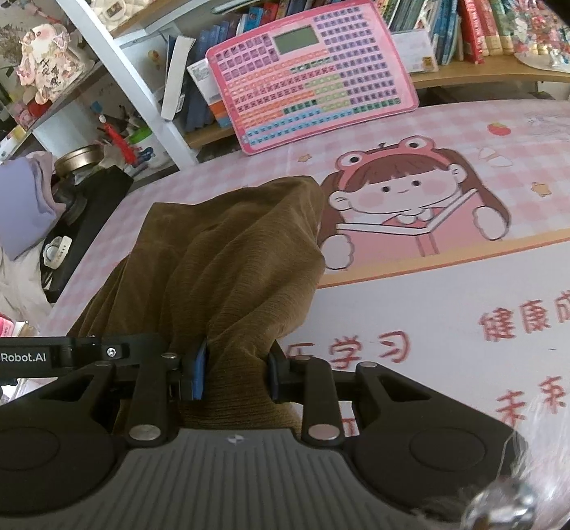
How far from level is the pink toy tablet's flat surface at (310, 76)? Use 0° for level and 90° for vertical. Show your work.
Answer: Normal (right, down, forward): x=-0.18, y=0.39, z=-0.90
Up: x=-0.34, y=-0.64, z=-0.70
Result: 64°
